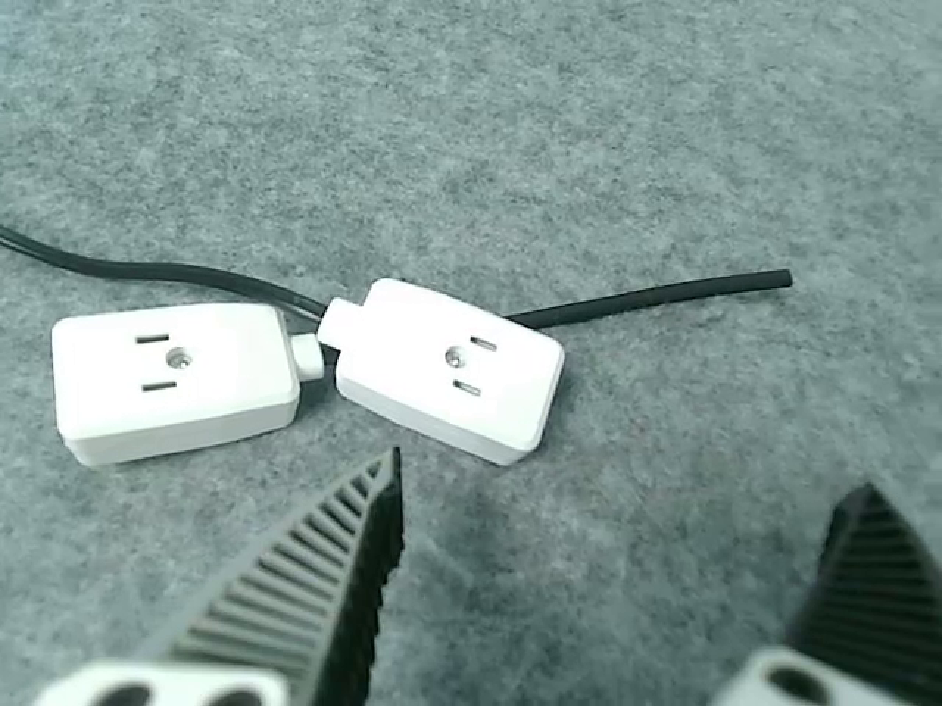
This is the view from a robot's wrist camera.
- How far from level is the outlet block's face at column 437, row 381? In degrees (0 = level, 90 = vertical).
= 3 degrees
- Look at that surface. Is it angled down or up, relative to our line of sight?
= up
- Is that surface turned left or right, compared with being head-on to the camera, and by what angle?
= 2 degrees right
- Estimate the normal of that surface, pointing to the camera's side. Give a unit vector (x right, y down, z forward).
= [0.08, -0.31, -0.95]
